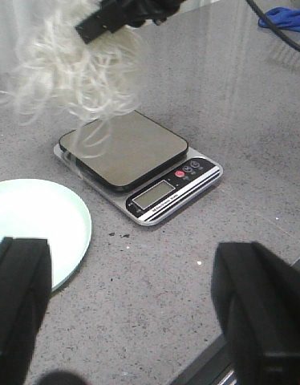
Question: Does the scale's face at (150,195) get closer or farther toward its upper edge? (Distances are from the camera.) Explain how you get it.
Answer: Normal (right, down, forward): x=0.10, y=-0.66, z=-0.74
Result: farther

